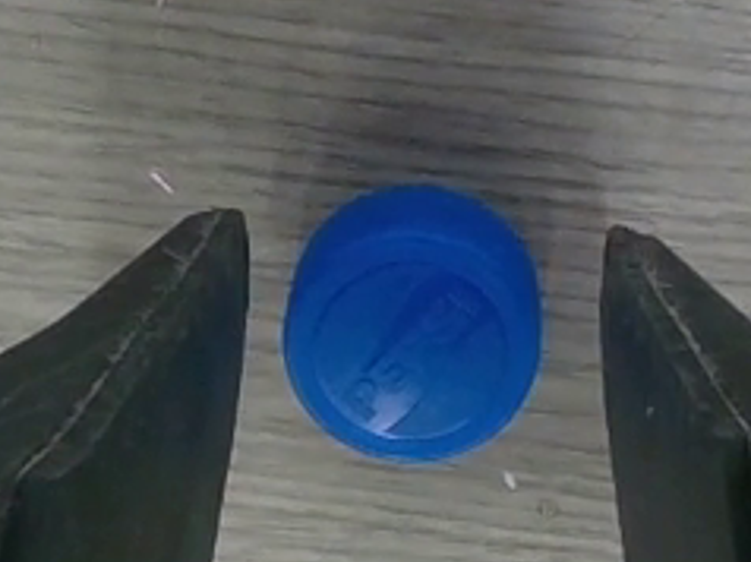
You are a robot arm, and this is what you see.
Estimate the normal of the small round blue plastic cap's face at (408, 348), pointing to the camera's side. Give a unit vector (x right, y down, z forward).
x=0.04, y=0.21, z=-0.98
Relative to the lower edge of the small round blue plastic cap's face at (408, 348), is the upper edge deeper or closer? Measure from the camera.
closer
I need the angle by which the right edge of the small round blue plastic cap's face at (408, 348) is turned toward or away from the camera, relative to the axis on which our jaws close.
5 deg away
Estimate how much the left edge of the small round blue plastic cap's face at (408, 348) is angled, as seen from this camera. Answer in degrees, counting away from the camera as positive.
-4
